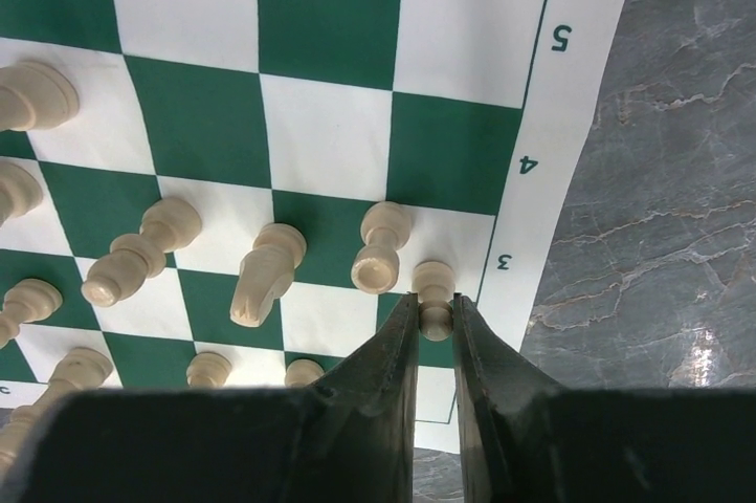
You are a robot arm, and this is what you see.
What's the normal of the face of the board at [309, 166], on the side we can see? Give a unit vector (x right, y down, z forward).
(-0.13, 0.55, -0.82)

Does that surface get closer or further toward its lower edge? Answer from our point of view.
further

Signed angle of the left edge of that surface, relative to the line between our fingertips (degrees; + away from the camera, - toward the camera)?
1

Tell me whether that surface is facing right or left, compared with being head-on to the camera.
left

